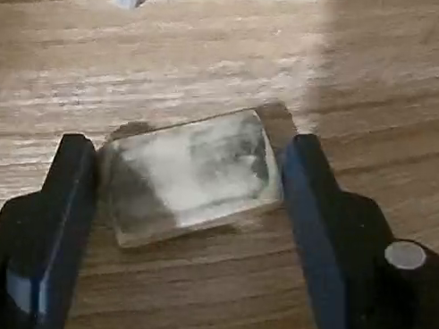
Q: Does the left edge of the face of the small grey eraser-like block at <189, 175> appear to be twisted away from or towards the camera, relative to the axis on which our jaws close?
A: towards
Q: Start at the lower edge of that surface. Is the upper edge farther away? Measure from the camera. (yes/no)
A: yes
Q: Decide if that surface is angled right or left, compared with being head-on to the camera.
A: right
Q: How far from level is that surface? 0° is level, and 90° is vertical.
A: 7°
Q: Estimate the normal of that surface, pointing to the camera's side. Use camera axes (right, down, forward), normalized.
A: (0.21, -0.25, -0.95)
